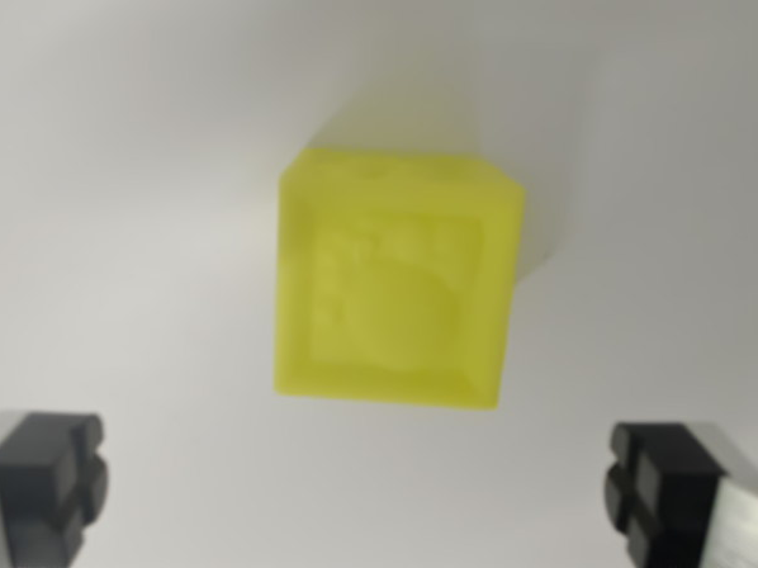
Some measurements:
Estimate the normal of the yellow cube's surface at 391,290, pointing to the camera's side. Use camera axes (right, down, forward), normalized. (0.04, 0.35, -0.93)
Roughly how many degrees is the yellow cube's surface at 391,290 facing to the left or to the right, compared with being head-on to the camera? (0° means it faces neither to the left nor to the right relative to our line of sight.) To the right by 4 deg
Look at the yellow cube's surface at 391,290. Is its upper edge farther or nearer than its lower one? Nearer
